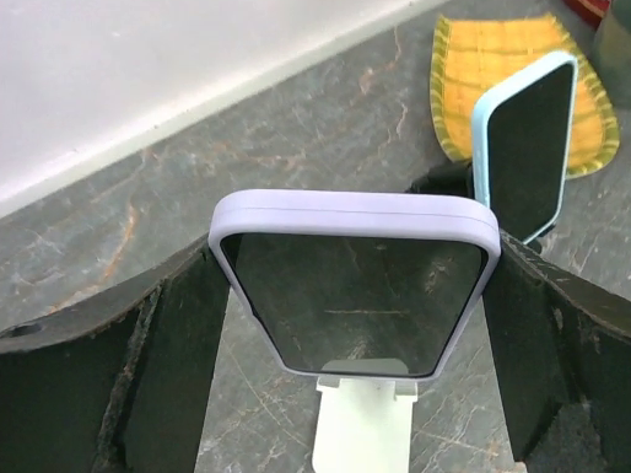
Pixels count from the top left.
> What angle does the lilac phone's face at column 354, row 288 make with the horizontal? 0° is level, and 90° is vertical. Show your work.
Normal (right, down, forward): (-0.09, 0.87, -0.48)
Up: (-0.11, -0.42, -0.90)
Result: 86°
